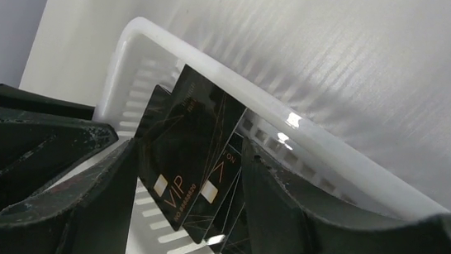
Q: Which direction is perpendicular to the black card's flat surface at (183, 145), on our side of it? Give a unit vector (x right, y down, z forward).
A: [-0.67, -0.06, -0.74]
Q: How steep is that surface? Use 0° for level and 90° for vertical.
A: 2 degrees.
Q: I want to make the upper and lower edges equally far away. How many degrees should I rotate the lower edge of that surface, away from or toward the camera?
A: Turn it away from the camera by 2 degrees.
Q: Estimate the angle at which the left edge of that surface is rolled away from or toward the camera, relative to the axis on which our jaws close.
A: Away from the camera by 48 degrees.
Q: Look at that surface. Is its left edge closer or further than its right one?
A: Further.
